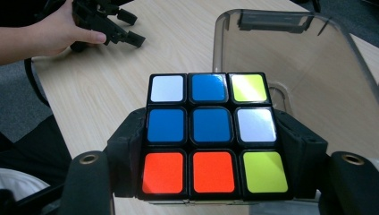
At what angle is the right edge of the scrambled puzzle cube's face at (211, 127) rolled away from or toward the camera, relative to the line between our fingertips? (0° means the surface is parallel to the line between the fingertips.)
Toward by 2 degrees.

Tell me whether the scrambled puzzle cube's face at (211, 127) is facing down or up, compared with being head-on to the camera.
Up.

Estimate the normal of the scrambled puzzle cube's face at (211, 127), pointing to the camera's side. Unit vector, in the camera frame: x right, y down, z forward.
x=-0.02, y=-0.52, z=-0.85

